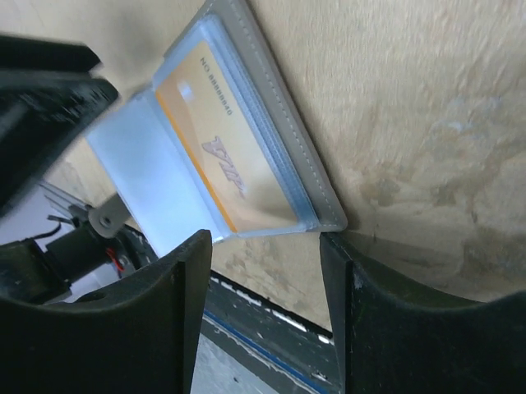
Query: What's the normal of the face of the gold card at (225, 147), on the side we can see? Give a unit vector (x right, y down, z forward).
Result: x=-0.61, y=0.50, z=-0.61
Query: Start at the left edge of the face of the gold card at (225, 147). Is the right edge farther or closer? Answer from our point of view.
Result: Closer.
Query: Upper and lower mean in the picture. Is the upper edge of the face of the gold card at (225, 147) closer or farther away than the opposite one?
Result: Closer.
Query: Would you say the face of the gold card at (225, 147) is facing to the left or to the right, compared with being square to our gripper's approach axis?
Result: To the left.
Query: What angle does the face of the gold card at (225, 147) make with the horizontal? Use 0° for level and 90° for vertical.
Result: 4 degrees.
